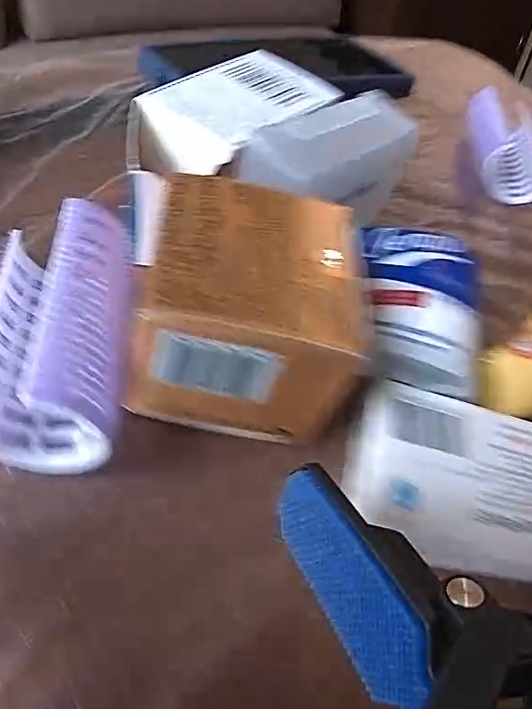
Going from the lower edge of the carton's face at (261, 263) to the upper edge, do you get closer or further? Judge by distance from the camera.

further

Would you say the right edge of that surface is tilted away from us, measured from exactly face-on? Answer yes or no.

yes

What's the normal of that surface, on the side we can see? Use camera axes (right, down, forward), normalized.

x=0.28, y=-0.55, z=-0.78

